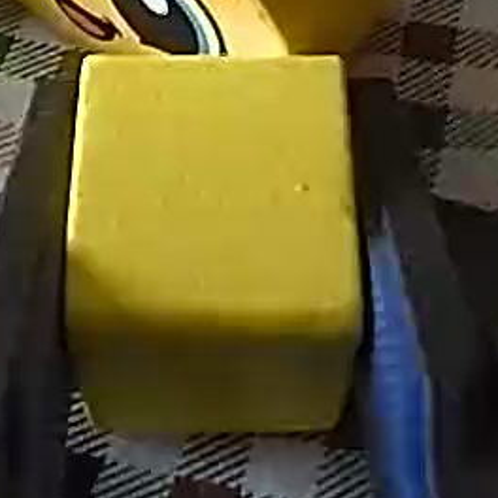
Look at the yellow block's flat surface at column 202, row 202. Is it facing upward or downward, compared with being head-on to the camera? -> Upward.
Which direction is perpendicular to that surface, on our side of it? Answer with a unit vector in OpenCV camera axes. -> (0.02, -0.42, -0.91)
